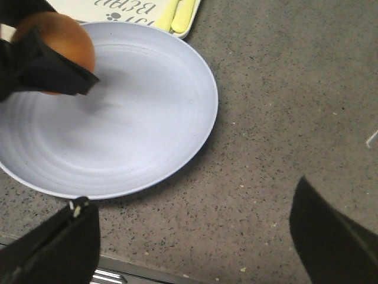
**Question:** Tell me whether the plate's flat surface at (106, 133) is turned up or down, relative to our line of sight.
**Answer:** Up

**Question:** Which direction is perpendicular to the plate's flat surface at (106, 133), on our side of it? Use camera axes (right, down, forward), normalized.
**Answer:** (0.04, -0.57, -0.82)

